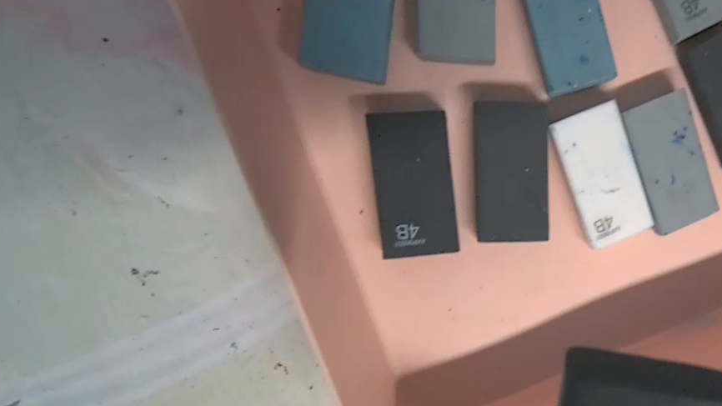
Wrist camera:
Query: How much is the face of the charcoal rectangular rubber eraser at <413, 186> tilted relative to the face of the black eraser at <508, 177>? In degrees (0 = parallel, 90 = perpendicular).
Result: 2 deg
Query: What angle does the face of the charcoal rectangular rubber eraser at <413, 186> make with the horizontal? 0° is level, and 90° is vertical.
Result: 1 deg
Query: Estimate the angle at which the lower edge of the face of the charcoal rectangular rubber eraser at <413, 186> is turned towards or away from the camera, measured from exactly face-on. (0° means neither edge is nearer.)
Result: 3 deg away
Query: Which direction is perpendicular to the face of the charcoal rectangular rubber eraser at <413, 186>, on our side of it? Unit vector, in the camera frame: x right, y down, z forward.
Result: (-0.18, 0.08, -0.98)
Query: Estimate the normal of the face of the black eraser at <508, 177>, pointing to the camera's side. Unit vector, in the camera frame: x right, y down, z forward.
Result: (-0.21, 0.06, -0.98)
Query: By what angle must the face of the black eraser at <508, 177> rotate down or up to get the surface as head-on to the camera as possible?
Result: turn it 1 deg up
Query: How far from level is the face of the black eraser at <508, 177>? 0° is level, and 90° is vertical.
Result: 3 deg
